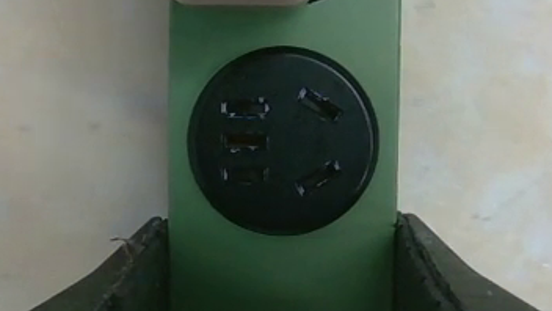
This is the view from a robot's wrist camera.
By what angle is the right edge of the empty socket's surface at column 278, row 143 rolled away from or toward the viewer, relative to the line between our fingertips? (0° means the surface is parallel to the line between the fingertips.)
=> 2° away from the viewer.
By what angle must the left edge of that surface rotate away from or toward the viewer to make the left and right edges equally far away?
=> Turn it 1° away from the viewer.
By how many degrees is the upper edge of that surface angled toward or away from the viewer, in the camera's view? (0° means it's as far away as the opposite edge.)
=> 6° toward the viewer.
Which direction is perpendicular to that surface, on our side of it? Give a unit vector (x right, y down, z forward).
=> (0.02, 0.12, -0.99)
